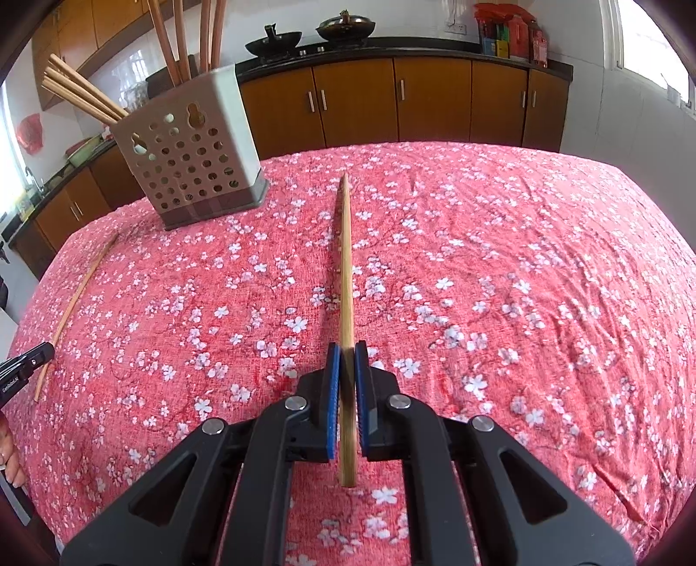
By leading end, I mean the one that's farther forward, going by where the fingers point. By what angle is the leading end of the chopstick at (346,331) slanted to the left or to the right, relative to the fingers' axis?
Left by 1 degree.

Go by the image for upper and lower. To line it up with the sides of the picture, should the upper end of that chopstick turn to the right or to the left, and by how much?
0 degrees.

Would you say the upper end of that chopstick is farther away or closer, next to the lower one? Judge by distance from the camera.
Farther away.

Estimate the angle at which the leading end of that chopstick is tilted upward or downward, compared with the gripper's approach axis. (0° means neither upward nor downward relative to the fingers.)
Up by 33 degrees.

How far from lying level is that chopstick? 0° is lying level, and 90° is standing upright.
1 degree.

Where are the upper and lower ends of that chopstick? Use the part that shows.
(345,173) and (348,487)

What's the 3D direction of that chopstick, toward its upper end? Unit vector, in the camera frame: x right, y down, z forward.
(-0.01, -0.74, 0.67)

